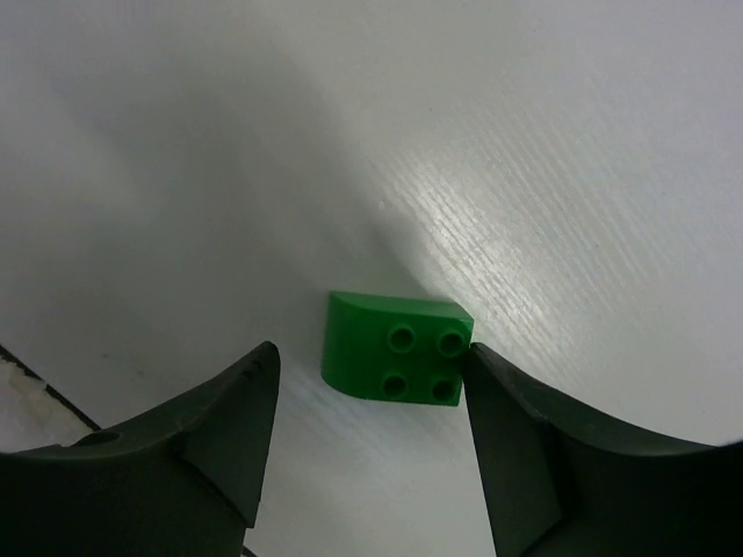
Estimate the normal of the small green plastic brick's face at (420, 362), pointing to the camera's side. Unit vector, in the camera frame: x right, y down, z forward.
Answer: (0.09, 0.18, -0.98)
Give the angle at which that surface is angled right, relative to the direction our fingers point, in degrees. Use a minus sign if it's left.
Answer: 7
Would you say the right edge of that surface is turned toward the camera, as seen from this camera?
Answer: no
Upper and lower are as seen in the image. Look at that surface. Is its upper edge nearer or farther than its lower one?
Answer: nearer
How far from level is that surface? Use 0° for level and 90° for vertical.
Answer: 2°
